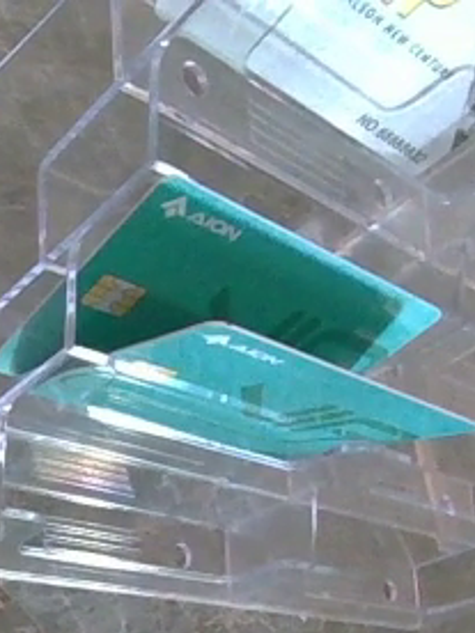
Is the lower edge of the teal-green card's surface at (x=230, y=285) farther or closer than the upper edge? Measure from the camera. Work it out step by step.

Normal (right, down, forward): (0.30, 0.75, -0.58)
Result: farther

